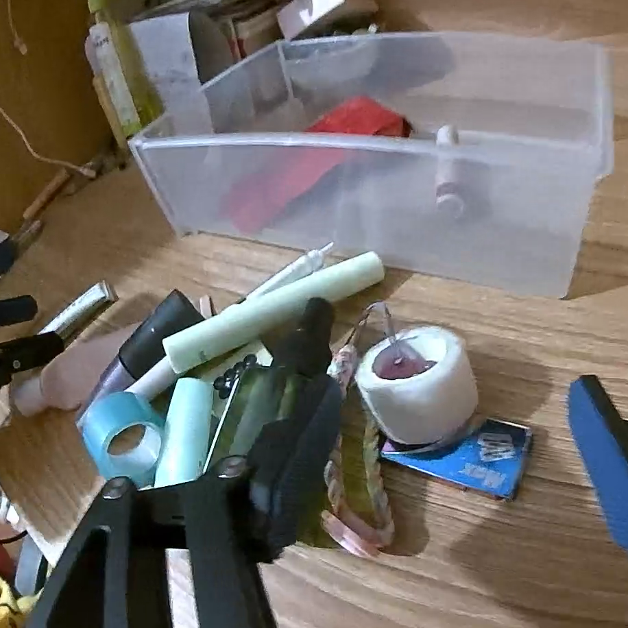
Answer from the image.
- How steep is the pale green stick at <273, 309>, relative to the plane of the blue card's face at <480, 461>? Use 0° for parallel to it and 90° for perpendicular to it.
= 10 degrees
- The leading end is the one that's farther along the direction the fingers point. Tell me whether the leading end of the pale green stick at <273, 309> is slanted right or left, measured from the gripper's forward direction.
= Right
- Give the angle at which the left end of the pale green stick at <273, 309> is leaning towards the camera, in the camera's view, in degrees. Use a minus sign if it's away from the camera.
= 11
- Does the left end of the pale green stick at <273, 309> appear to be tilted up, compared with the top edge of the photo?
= No
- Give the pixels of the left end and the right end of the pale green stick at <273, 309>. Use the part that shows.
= <168, 361> and <380, 259>
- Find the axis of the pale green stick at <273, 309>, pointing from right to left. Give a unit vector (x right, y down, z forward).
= [-0.87, 0.42, -0.26]
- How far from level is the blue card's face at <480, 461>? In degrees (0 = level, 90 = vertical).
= 1 degree
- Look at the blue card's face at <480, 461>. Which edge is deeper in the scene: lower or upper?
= Upper
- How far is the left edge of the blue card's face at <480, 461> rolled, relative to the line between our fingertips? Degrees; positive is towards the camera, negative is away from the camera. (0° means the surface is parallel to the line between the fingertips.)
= -4
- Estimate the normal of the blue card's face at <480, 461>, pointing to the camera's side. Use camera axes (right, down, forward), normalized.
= [-0.30, -0.63, -0.72]
